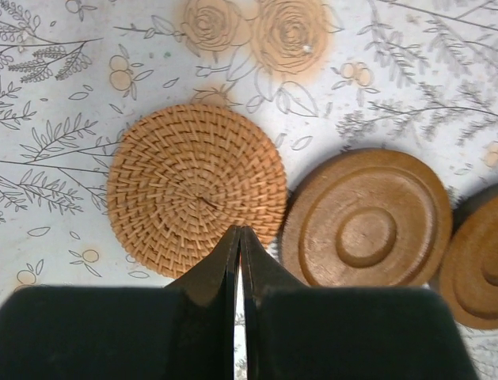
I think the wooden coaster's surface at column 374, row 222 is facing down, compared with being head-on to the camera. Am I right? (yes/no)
yes
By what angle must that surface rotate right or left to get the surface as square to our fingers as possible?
turn it left by 7 degrees
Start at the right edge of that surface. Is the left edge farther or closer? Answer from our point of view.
closer
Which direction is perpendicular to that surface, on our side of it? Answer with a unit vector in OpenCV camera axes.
(0.12, 0.25, -0.96)
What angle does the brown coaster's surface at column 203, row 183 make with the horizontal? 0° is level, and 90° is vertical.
0 degrees
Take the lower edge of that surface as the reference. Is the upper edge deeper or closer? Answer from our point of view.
closer
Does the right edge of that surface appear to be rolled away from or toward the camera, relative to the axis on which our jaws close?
away
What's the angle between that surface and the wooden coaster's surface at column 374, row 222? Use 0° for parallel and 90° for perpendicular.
2 degrees
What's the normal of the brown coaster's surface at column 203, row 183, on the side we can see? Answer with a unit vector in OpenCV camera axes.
(0.16, 0.25, -0.96)
